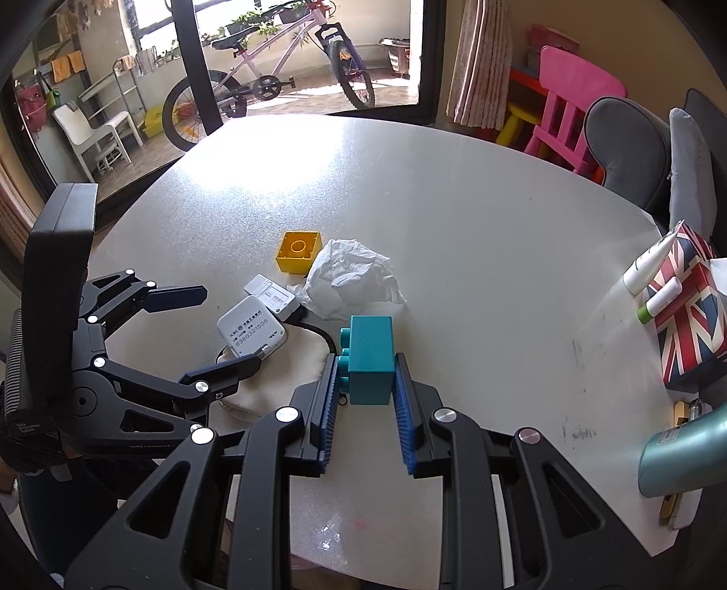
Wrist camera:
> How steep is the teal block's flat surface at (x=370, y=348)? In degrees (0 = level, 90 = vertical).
14 degrees
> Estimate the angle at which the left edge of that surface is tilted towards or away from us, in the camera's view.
2 degrees towards us
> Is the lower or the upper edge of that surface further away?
the upper edge
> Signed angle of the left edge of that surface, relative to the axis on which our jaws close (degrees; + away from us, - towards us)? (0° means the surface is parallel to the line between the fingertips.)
0
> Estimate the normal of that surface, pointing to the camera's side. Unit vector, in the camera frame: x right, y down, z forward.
[0.00, -0.71, -0.70]
